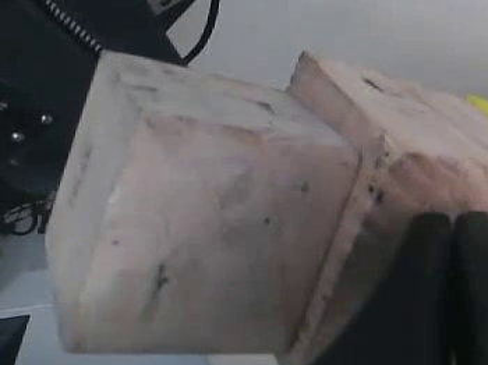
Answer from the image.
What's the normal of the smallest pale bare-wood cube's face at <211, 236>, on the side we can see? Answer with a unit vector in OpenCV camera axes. x=0.28, y=0.35, z=-0.90
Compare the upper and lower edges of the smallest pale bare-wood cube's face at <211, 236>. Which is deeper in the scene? Lower.
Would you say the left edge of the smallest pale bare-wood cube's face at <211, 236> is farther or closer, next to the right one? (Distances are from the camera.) Closer.
